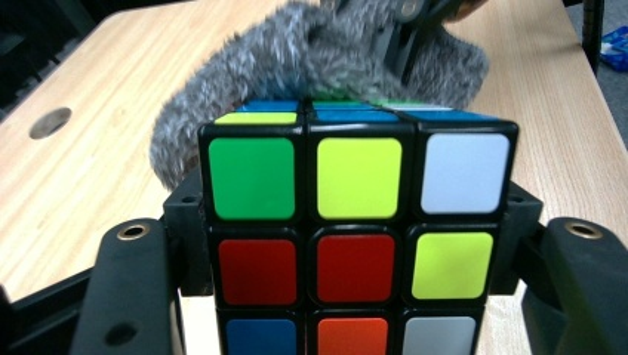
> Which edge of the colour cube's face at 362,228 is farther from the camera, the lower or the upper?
the lower edge
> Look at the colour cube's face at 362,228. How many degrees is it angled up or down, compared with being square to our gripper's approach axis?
down by 2°
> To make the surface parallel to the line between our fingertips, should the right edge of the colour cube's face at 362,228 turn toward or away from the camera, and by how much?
0°
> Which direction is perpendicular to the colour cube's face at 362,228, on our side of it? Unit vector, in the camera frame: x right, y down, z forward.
(0.00, 0.33, -0.94)
